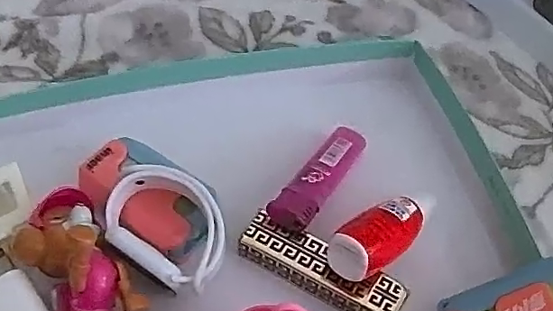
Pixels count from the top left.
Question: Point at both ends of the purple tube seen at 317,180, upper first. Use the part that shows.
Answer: 357,130 and 277,230

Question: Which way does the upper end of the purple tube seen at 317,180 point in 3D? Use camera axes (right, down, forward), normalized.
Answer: x=0.48, y=-0.50, z=0.72

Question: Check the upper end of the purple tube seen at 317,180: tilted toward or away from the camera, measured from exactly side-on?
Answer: Away.

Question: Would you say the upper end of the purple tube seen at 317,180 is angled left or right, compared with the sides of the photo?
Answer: Right.

